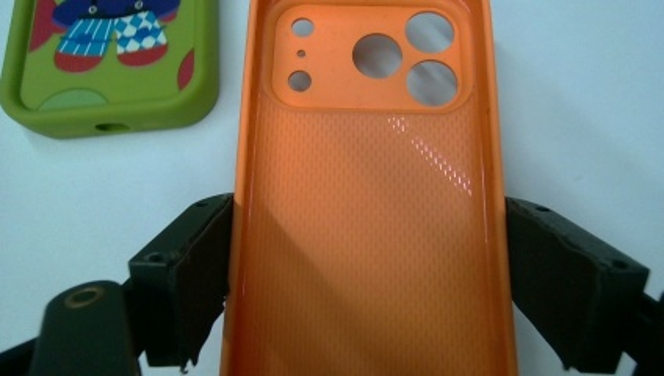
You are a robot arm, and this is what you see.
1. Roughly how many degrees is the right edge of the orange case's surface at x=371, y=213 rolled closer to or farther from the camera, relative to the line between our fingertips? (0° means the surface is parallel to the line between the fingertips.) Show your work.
Normal (right, down, forward): (-0.02, -0.21, -0.98)
Line between the fingertips: (1.00, 0.01, 0.01)
Result: closer by 1°
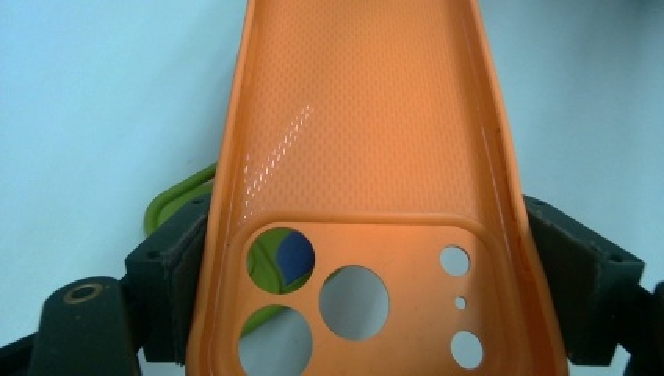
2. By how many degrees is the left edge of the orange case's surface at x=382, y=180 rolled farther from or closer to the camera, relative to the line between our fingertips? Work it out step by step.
Normal (right, down, forward): (0.04, -0.42, -0.91)
Line between the fingertips: (1.00, 0.00, 0.00)
Result: closer by 2°
